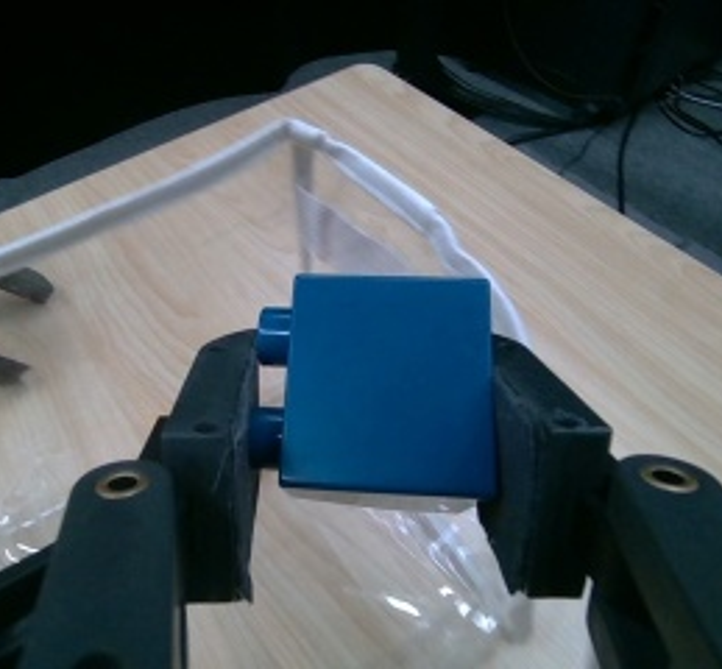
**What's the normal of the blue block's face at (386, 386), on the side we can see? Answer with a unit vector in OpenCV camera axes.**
[0.02, -0.35, -0.94]

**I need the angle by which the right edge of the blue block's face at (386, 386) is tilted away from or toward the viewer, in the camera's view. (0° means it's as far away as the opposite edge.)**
away by 4 deg

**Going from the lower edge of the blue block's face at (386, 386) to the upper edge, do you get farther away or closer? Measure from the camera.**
farther away

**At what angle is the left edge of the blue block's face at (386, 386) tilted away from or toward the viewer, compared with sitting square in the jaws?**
away by 4 deg

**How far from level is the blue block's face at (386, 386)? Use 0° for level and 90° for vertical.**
18 deg

